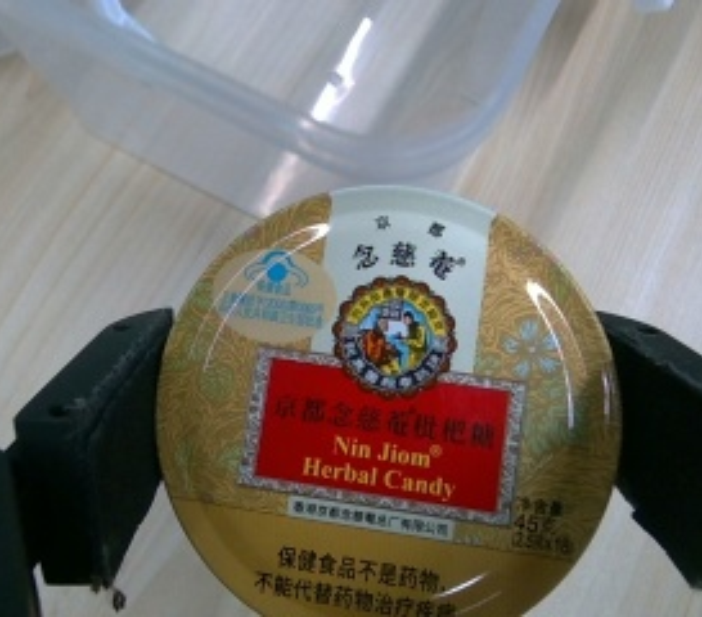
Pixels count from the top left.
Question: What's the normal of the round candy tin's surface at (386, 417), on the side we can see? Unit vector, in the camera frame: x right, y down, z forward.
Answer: x=0.00, y=-0.06, z=-1.00

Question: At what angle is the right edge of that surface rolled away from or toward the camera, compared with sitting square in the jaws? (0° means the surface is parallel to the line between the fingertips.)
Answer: 2° toward

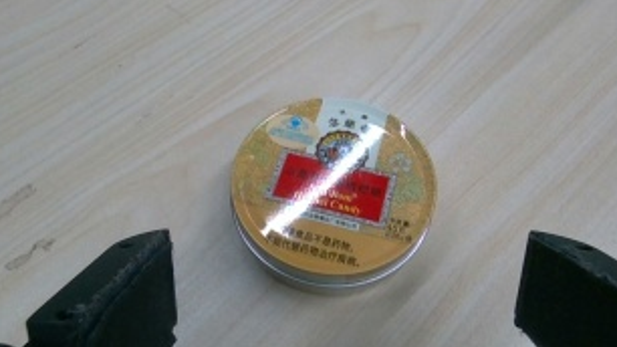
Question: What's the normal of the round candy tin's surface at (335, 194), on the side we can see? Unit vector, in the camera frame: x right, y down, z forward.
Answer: x=0.01, y=-0.53, z=-0.85

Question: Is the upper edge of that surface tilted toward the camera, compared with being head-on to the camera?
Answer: nope

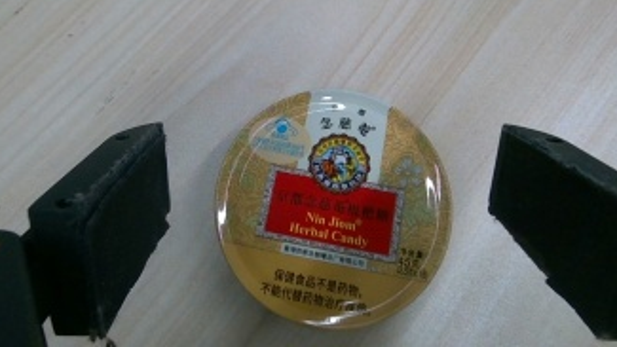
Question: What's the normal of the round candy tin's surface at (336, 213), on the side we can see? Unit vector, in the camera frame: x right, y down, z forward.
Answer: x=0.02, y=-0.15, z=-0.99

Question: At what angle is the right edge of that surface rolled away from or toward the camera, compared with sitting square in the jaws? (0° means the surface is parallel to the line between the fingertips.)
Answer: 1° toward

